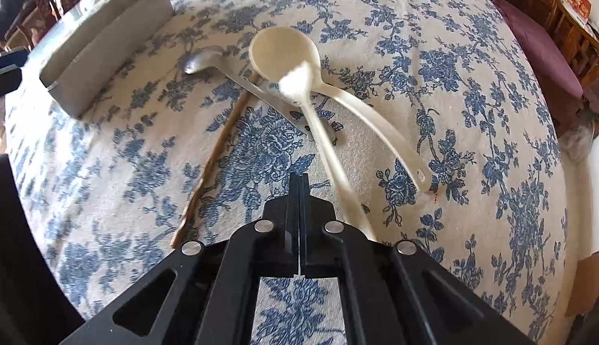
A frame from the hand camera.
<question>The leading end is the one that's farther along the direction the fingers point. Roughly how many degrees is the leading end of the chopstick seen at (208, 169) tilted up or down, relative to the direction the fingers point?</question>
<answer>up by 43°</answer>
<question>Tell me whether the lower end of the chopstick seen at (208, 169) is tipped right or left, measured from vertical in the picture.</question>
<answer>left</answer>
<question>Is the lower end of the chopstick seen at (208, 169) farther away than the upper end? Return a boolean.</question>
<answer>false</answer>
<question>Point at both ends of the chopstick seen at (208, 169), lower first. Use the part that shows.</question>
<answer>(174, 248) and (247, 91)</answer>
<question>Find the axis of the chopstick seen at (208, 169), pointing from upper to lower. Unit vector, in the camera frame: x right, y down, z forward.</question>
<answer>[-0.28, 0.90, -0.34]</answer>
